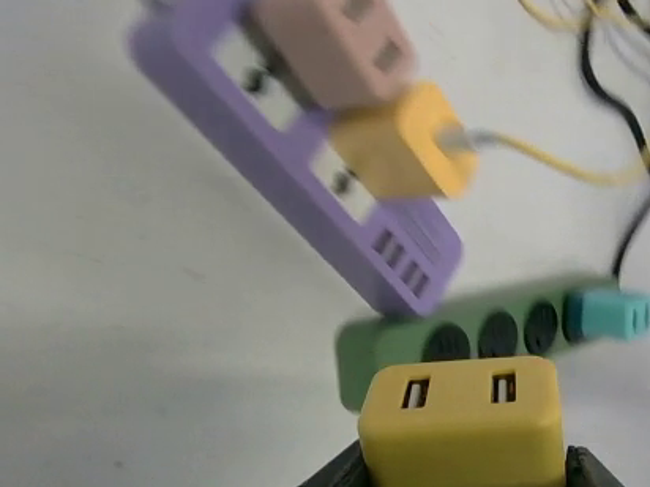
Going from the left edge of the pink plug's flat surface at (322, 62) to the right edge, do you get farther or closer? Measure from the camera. Closer
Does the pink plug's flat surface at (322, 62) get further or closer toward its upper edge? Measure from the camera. Closer
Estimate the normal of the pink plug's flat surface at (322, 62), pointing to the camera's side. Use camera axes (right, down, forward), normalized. x=-0.51, y=0.76, z=-0.40
